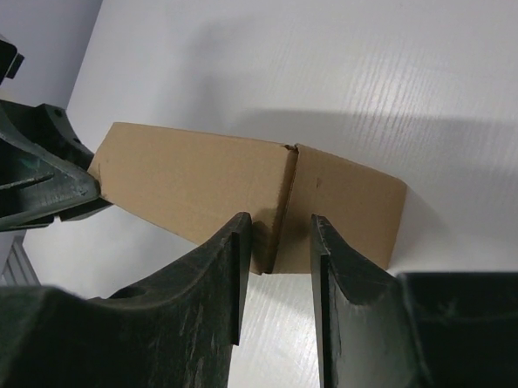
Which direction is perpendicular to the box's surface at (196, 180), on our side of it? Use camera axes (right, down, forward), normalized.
[-0.70, -0.19, -0.69]
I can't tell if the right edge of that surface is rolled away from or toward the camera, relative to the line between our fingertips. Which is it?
toward
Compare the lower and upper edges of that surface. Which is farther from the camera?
upper
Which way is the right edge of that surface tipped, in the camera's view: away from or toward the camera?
toward
